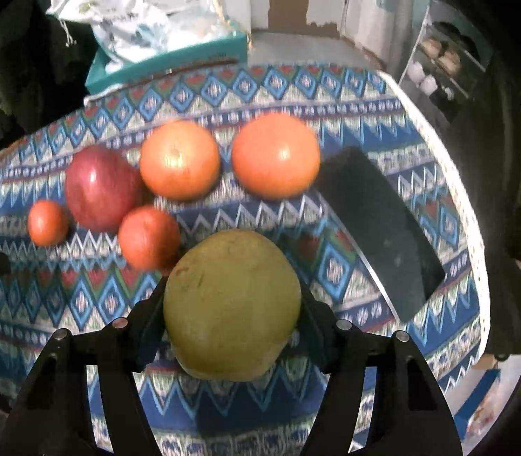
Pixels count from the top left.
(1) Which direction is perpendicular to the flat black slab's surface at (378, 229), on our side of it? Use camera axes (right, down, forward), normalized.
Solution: [-0.03, -0.33, -0.94]
